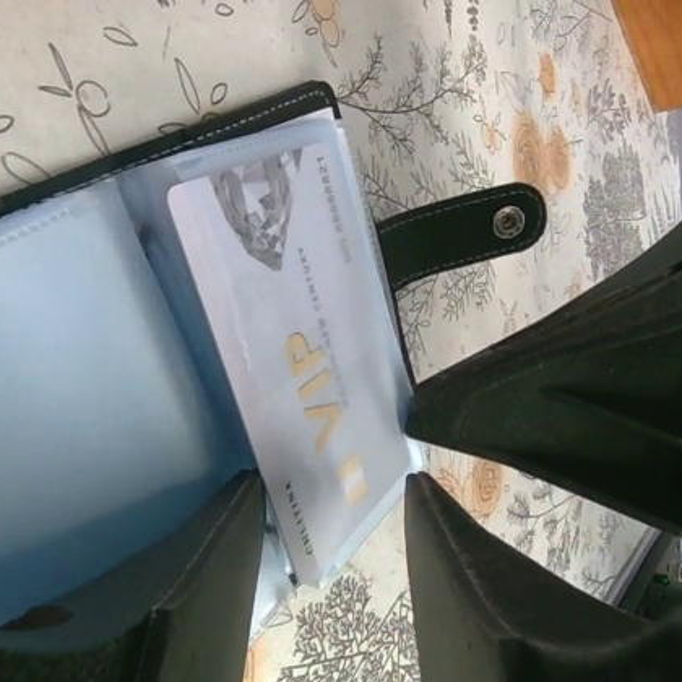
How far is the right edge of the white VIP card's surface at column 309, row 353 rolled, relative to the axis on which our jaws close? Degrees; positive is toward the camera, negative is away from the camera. -54
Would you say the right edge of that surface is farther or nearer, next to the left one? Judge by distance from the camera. farther
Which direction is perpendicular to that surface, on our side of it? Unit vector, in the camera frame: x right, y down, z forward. [0.80, -0.04, -0.60]
